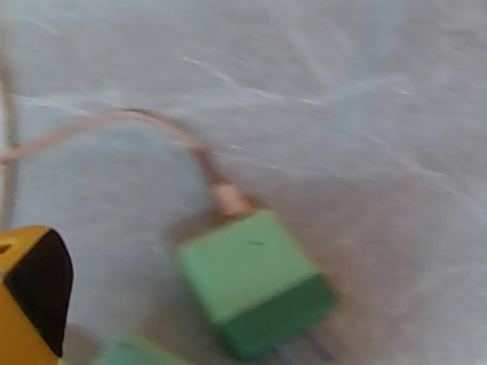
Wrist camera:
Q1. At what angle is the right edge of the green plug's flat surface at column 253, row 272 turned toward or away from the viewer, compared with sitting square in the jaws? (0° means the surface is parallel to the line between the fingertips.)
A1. 5° away from the viewer

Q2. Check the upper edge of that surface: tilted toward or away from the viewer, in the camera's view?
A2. Away from the viewer

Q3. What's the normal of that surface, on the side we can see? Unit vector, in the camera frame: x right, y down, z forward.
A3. [0.02, -0.50, -0.87]

